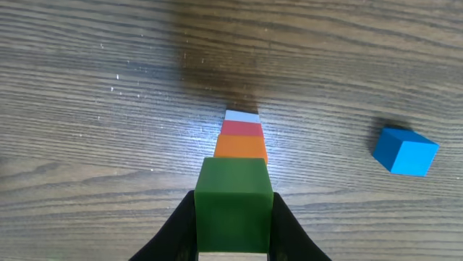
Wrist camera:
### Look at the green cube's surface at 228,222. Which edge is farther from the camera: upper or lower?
lower

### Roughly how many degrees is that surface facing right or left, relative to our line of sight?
0°

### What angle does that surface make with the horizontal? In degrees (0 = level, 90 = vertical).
9°

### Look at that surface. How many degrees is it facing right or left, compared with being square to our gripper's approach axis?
right by 1°

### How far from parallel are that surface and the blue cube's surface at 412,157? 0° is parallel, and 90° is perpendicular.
8°

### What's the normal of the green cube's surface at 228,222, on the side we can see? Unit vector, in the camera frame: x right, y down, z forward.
[0.01, 0.21, -0.98]

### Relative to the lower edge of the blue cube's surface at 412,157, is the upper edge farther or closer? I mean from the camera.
closer

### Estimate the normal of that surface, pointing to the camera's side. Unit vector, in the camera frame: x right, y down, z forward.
[-0.07, 0.33, -0.94]

